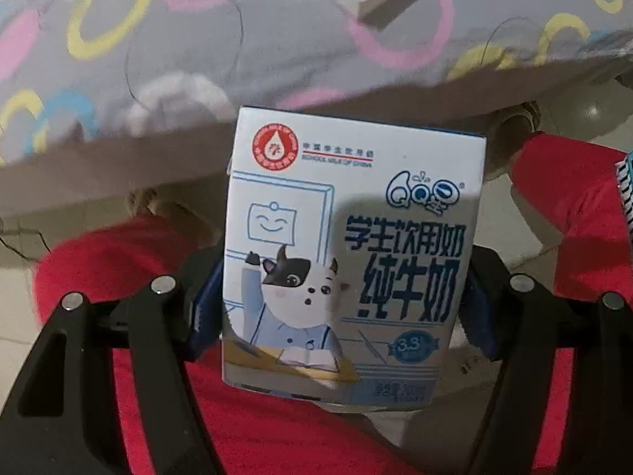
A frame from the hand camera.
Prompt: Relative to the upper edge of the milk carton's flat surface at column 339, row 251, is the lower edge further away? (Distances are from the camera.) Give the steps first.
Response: Normal (right, down, forward): (-0.06, 0.25, -0.97)
Result: Yes.

